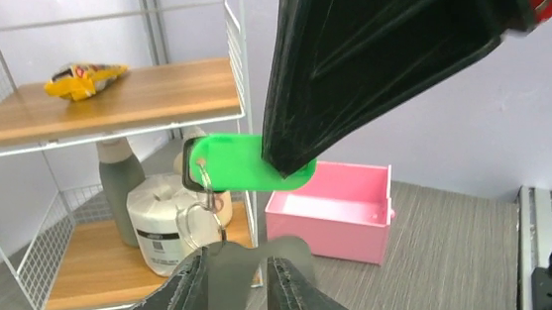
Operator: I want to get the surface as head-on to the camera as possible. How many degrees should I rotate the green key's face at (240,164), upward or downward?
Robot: turn it upward by 17°
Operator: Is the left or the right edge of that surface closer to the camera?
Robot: the left edge
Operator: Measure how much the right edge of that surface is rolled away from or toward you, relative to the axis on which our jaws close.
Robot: away from me by 9°
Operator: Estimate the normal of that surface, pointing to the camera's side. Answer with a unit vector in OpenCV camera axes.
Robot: (0.24, 0.27, -0.93)
